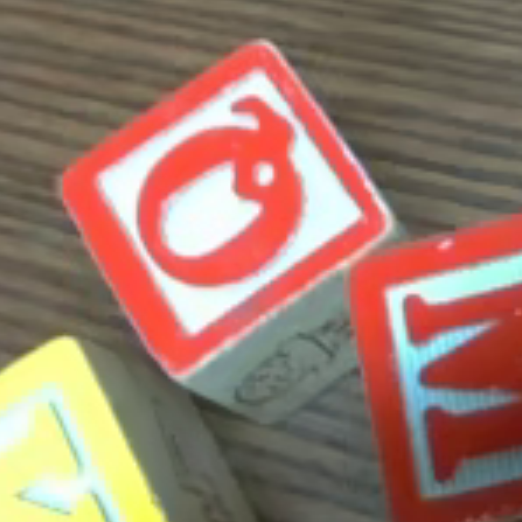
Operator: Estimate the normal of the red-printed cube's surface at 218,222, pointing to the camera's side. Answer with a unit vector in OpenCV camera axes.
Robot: x=-0.33, y=-0.29, z=-0.90
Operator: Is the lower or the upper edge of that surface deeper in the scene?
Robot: upper
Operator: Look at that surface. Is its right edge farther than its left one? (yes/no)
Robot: no
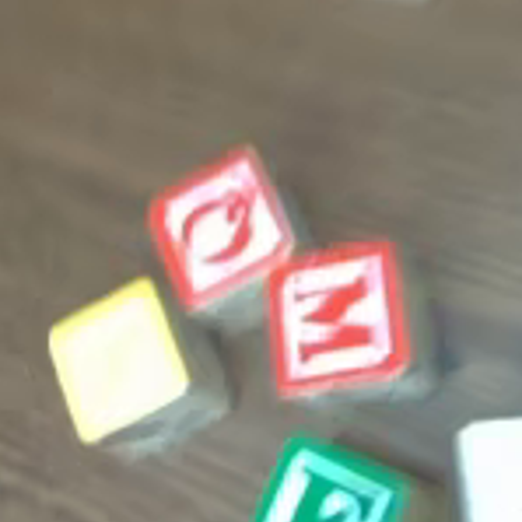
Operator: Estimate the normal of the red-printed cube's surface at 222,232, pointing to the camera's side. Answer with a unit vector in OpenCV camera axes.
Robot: x=-0.33, y=-0.24, z=-0.91
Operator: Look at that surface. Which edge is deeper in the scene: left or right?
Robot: left
